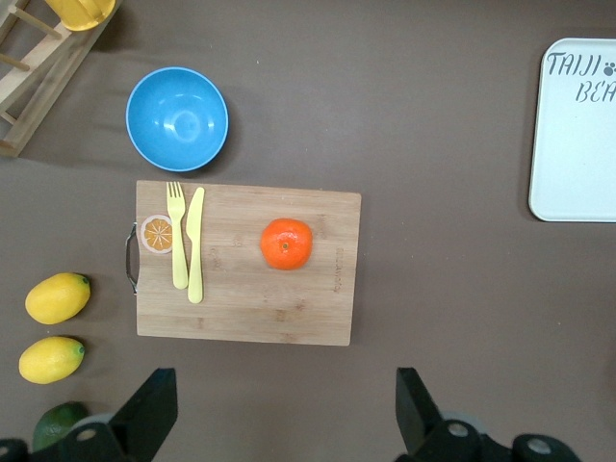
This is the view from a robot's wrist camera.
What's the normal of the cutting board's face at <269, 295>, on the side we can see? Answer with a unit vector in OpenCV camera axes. x=0.03, y=0.12, z=-0.99
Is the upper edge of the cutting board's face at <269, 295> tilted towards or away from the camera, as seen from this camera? Towards
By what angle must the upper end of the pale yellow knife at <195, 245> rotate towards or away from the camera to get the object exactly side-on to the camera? Turn it 9° away from the camera
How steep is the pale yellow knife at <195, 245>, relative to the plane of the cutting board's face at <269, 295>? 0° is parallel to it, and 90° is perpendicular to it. 1°
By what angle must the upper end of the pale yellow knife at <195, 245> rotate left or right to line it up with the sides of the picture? 0°
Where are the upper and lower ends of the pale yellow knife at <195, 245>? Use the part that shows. <195, 187> and <195, 302>
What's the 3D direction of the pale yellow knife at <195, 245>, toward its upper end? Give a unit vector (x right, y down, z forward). x=0.03, y=-0.99, z=-0.11
